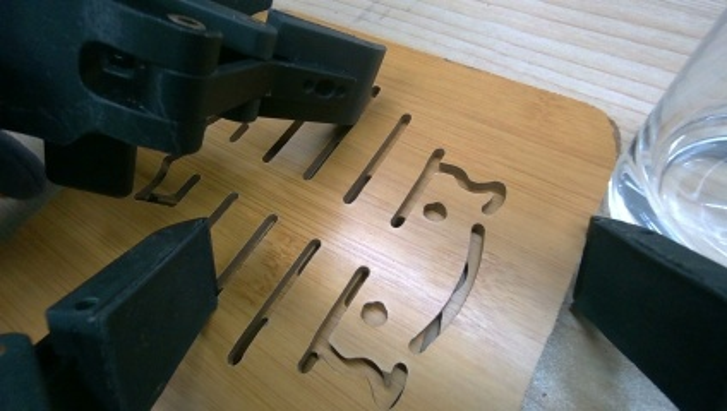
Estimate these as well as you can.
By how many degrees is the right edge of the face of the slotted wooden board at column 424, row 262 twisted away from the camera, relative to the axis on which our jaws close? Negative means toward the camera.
-8

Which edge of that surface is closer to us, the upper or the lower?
the lower edge

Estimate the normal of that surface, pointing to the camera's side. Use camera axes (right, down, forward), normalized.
(-0.13, -0.44, -0.89)

